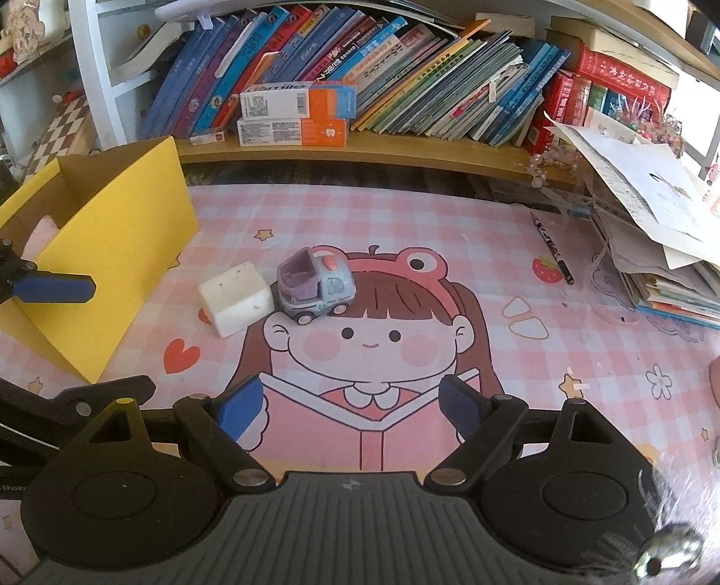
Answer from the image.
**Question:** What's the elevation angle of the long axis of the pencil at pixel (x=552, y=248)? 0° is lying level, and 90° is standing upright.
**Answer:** 0 degrees

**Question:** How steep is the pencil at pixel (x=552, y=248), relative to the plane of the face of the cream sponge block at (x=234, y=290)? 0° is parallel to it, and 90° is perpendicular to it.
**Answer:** 1 degree

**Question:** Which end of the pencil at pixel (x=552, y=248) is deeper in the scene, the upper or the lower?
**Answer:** upper

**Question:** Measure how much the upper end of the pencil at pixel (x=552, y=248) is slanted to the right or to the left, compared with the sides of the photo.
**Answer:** left by 30 degrees

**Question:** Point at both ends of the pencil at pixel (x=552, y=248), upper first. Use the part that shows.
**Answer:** (x=530, y=212) and (x=572, y=284)

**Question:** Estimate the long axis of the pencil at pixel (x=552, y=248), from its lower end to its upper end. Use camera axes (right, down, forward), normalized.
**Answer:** [-0.02, -0.75, 0.66]

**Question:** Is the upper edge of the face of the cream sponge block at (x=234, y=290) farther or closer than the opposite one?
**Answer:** farther

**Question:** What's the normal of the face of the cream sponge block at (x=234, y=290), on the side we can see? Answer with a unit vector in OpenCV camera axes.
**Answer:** [0.02, -0.65, -0.76]

